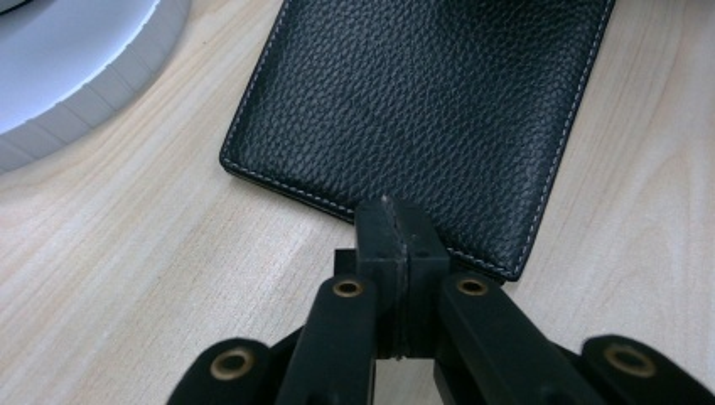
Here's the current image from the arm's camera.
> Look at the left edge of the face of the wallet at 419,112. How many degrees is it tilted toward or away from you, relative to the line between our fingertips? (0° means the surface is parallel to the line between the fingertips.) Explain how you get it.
Normal (right, down, forward): [-0.05, -0.21, -0.98]
Line between the fingertips: [1.00, 0.00, 0.00]
Result: 3° away.
